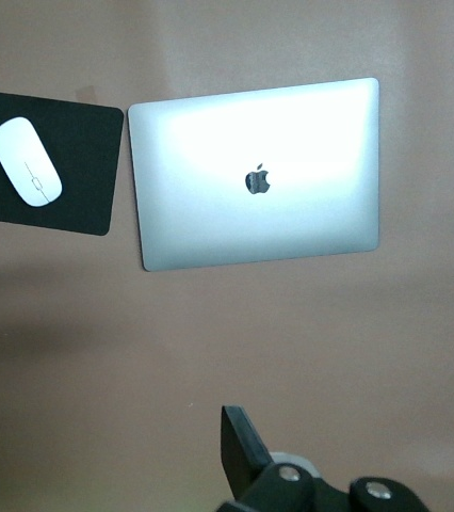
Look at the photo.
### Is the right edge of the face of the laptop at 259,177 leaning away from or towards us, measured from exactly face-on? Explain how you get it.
Normal (right, down, forward): [0.20, 0.17, -0.97]
Result: Away from us

